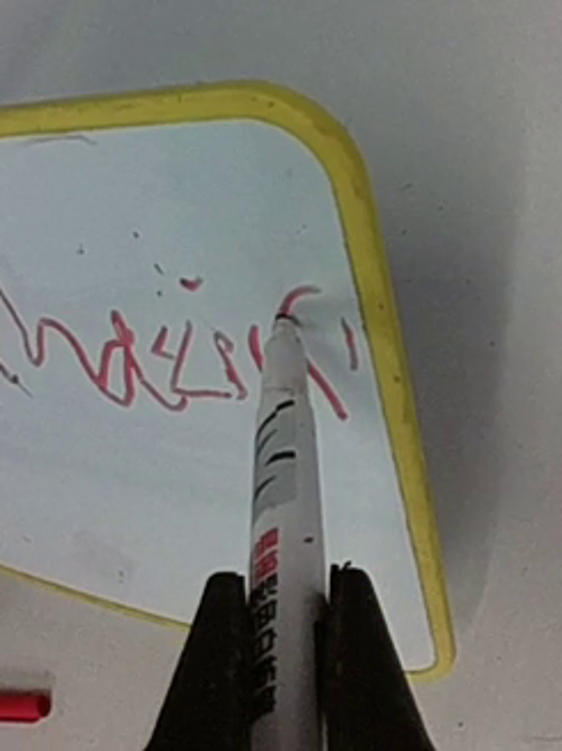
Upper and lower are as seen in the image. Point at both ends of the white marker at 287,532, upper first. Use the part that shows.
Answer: 288,315 and 287,750
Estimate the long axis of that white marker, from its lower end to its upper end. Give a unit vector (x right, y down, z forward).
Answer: (0.01, -0.46, 0.89)
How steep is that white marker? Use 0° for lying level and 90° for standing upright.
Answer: 38 degrees
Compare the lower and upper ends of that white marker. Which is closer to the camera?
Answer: the lower end
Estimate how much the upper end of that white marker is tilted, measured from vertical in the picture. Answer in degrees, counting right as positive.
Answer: 0
